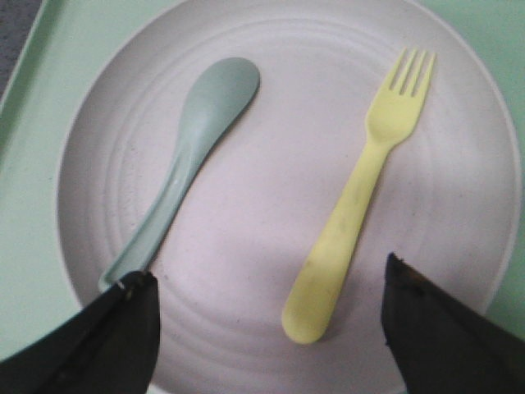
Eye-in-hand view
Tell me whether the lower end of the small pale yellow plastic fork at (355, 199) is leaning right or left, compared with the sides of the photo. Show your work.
Ends: lower (292, 340); upper (422, 51)
Result: Left
